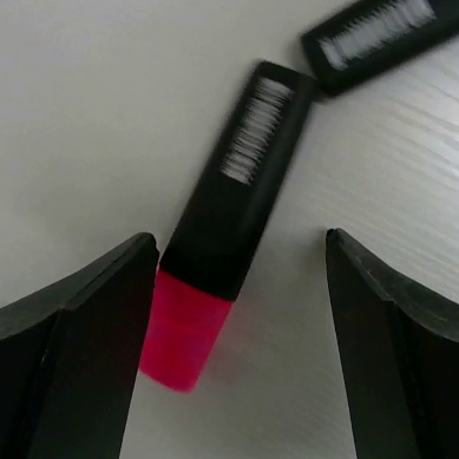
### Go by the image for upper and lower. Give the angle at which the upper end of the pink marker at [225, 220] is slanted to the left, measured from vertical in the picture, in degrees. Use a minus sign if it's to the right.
-23

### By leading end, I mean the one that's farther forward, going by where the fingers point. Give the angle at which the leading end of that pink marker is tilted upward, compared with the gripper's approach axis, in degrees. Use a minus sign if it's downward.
39

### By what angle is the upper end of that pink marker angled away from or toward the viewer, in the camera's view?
6 degrees toward

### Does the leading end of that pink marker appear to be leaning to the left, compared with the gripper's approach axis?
no

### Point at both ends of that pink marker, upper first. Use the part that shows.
[288, 68] and [157, 382]

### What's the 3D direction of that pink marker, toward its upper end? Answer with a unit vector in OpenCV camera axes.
[0.38, -0.92, -0.10]

